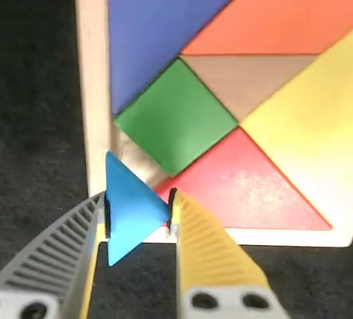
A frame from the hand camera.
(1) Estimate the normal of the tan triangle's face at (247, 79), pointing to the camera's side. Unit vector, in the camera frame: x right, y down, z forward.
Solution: (0.04, 0.42, -0.91)
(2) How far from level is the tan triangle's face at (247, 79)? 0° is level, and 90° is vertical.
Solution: 1 degree.
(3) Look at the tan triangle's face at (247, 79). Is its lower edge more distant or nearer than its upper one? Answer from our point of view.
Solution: More distant.
